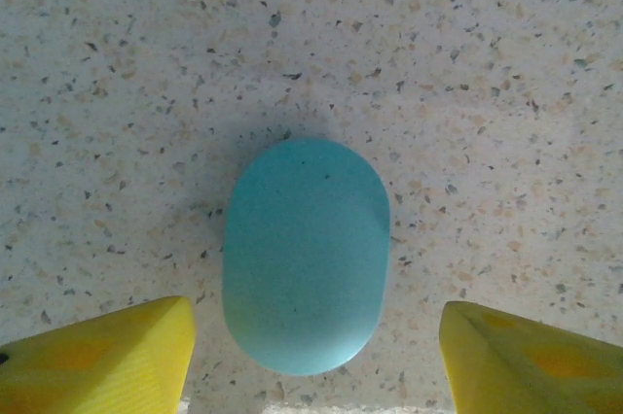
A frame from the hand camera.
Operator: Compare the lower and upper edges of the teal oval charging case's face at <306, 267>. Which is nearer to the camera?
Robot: The upper edge.
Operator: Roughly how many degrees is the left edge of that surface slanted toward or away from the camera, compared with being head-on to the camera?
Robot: 3 deg toward the camera.
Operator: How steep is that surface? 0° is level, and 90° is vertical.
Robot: 2 deg.
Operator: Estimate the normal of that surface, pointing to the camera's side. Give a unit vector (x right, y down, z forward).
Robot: [0.06, 0.16, -0.99]
